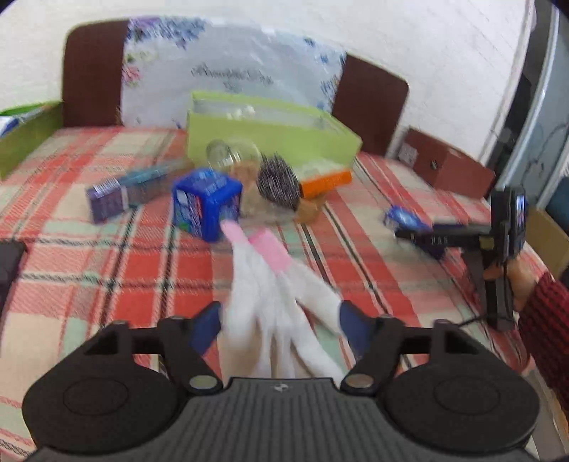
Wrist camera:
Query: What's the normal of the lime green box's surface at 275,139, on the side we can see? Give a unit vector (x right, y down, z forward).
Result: [0.28, 0.66, -0.70]
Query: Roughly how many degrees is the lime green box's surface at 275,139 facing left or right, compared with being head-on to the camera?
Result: 16° right
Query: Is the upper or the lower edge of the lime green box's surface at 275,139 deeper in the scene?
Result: the lower edge
